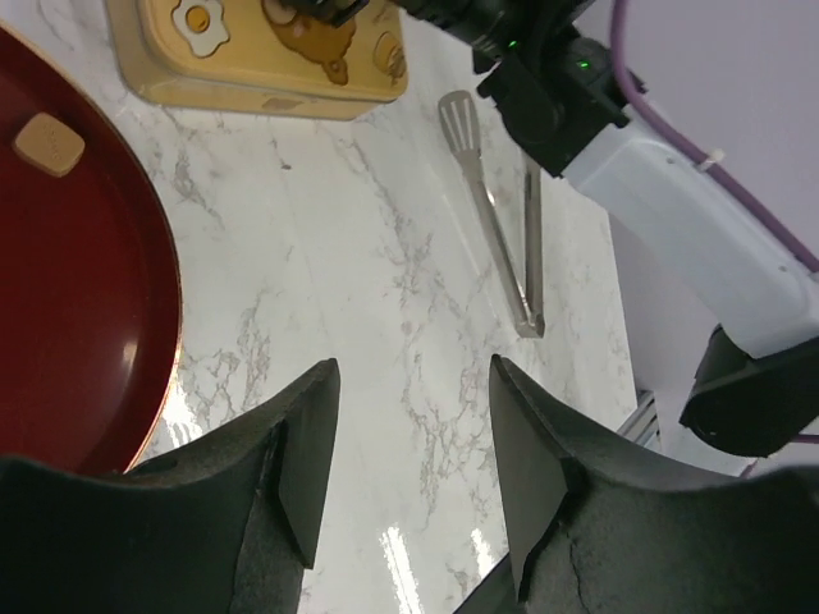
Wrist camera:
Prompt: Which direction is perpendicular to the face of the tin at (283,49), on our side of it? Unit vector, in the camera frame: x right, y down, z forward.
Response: (0.69, 0.00, -0.72)

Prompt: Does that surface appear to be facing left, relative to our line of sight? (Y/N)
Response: N

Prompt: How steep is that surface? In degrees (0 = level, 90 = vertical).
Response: 2°

